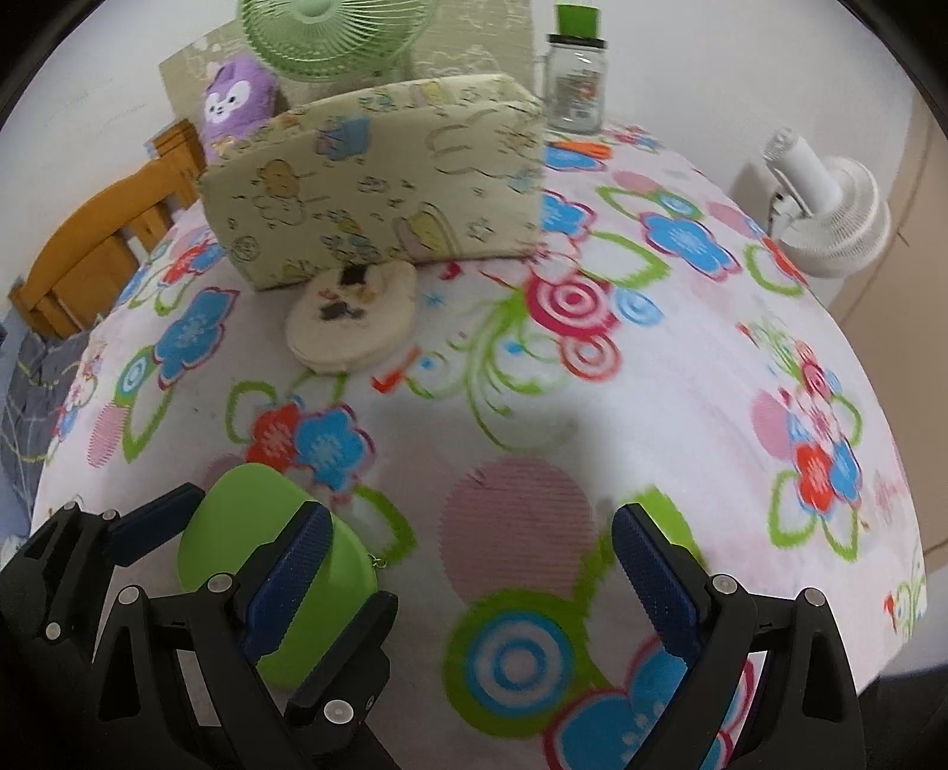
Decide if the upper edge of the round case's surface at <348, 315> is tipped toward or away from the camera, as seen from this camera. Away from the camera
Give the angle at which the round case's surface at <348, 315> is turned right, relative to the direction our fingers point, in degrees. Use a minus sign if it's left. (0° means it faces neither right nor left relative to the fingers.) -7
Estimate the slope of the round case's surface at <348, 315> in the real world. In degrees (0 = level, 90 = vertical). 1°
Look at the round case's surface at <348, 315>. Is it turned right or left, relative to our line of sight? Left
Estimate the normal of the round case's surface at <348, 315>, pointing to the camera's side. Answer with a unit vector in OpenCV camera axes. (-0.07, -0.55, -0.83)
